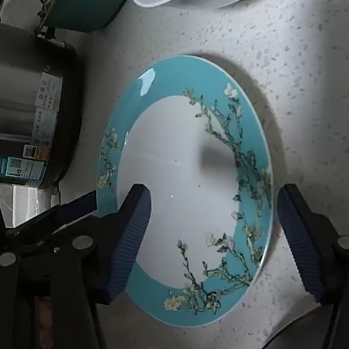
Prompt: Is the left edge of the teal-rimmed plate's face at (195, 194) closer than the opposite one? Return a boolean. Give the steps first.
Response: Normal (right, down, forward): x=-0.79, y=-0.03, z=-0.62
Result: False

